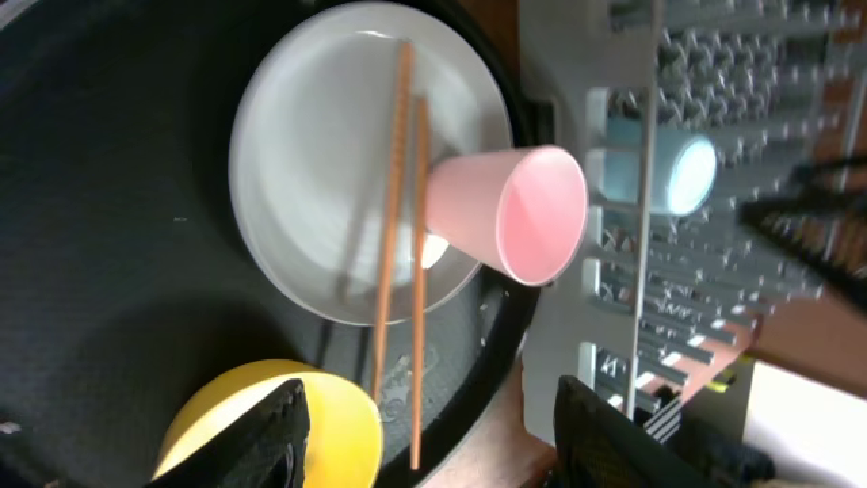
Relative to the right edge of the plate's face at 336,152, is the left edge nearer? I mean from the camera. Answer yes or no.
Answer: yes
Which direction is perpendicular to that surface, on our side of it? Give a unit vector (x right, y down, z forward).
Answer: [0.59, 0.22, -0.78]
